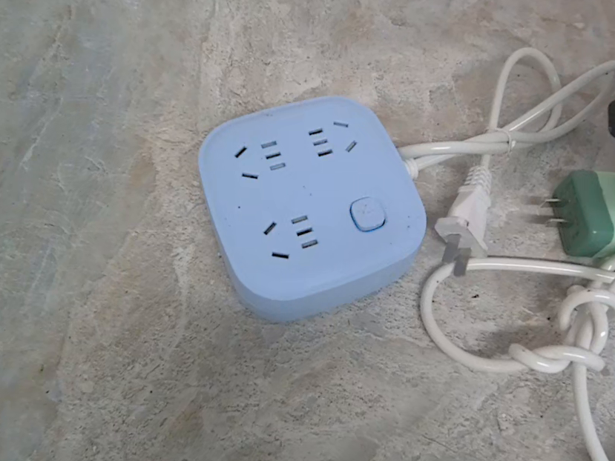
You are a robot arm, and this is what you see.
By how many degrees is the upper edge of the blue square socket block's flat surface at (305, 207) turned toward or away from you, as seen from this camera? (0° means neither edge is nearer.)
31° away
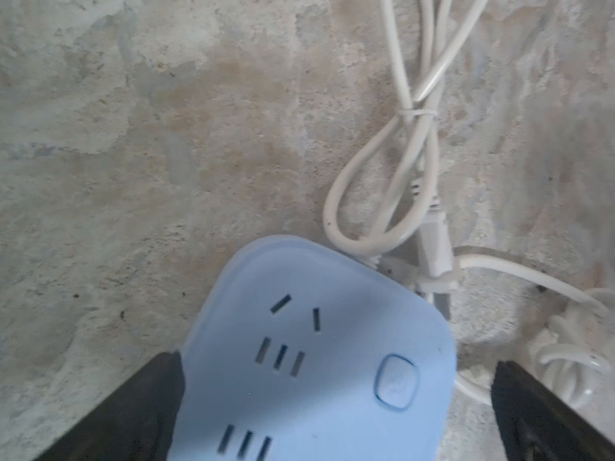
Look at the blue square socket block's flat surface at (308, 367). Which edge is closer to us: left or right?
left
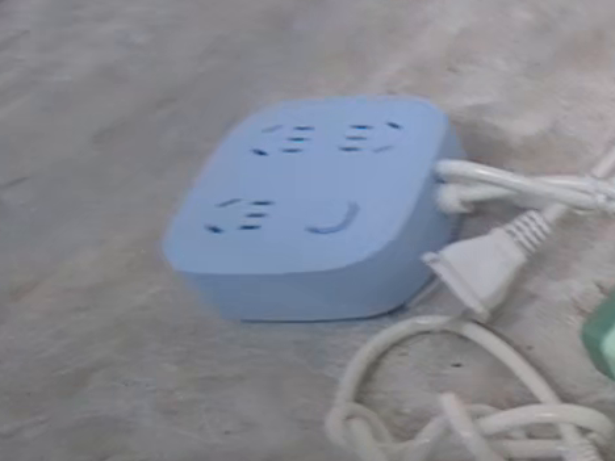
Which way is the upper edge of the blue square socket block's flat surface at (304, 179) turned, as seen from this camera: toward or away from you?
away
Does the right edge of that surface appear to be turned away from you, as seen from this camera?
no
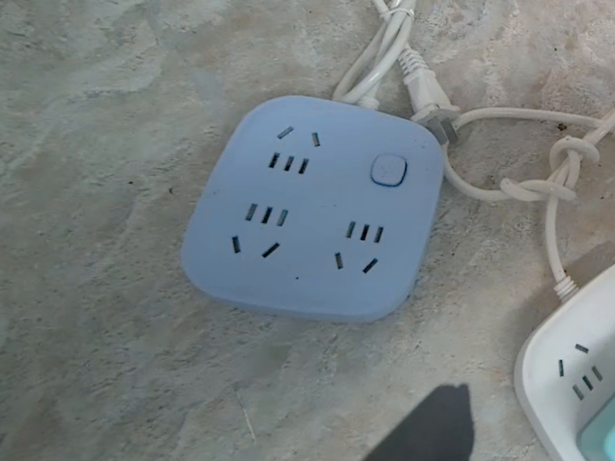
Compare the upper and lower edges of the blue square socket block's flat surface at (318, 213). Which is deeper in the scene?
upper
